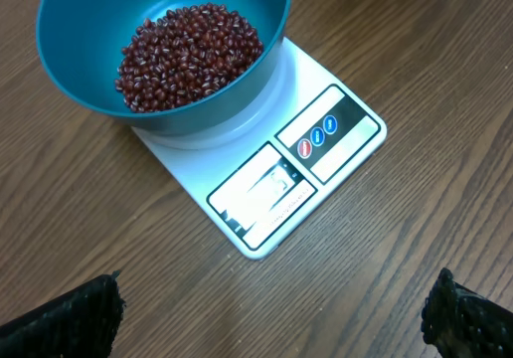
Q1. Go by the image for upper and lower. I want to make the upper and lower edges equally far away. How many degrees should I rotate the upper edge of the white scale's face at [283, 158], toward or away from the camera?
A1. Turn it 17 degrees toward the camera

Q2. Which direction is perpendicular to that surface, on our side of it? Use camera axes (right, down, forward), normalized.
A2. x=-0.09, y=-0.23, z=-0.97

